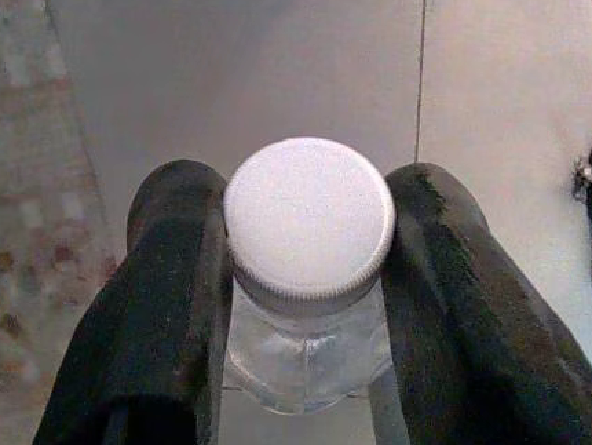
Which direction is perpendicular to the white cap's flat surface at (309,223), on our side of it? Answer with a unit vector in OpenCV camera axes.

[0.01, -0.25, -0.97]

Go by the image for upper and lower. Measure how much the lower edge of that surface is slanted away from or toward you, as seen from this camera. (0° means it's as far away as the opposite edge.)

Toward by 14 degrees.

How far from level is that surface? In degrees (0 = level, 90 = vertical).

25 degrees.

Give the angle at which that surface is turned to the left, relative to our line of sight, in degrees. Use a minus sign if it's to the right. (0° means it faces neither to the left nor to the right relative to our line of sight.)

-2

